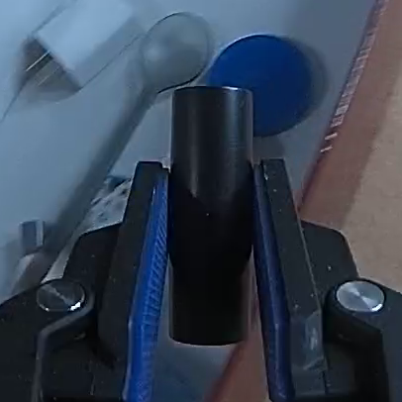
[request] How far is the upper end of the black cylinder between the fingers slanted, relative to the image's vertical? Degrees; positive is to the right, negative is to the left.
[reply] 1
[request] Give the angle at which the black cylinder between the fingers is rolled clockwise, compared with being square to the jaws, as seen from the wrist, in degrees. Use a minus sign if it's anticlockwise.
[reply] 1
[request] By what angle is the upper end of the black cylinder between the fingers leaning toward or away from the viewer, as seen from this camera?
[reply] Toward the viewer by 6 degrees.
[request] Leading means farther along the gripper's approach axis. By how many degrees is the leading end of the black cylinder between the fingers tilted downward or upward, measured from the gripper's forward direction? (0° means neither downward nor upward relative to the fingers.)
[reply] Upward by 63 degrees.
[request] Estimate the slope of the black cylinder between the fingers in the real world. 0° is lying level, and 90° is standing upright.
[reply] 20 degrees.
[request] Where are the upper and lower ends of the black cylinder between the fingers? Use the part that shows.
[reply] (213, 86) and (206, 344)
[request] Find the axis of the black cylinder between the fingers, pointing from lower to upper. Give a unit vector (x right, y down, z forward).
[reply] x=0.02, y=-1.00, z=-0.07
